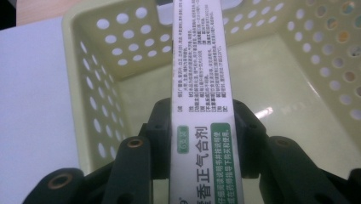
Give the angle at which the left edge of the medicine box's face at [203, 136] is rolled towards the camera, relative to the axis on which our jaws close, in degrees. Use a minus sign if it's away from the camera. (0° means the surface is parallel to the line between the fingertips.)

-3

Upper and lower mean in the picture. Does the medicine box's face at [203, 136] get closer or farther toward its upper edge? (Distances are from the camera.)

farther

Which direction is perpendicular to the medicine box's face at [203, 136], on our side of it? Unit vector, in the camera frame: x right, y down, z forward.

x=-0.06, y=-0.39, z=-0.92

